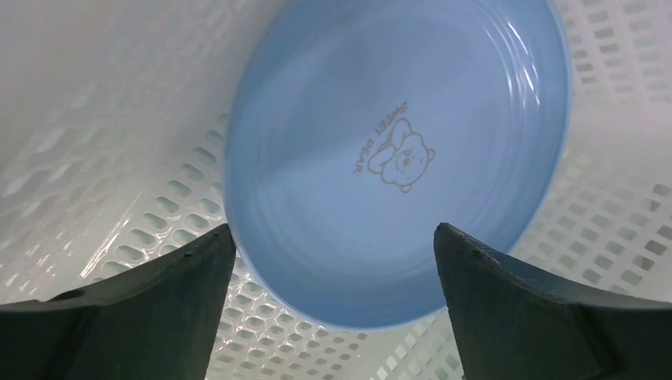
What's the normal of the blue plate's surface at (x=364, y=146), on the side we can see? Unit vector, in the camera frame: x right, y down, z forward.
(0.39, 0.34, -0.86)
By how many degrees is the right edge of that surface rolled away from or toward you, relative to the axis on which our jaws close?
23 degrees away from me
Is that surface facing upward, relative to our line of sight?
No
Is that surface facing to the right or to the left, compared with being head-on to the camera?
To the right
